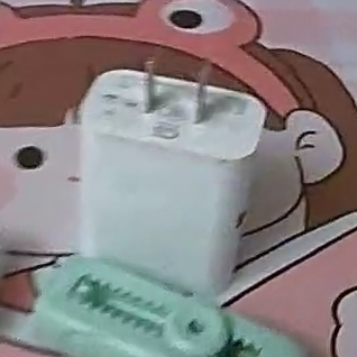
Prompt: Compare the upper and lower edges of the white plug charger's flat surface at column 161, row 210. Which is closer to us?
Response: upper

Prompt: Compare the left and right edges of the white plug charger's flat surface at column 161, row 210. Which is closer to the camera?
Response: right

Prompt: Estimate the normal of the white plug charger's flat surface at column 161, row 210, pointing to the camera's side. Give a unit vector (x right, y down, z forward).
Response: (-0.24, 0.54, -0.81)

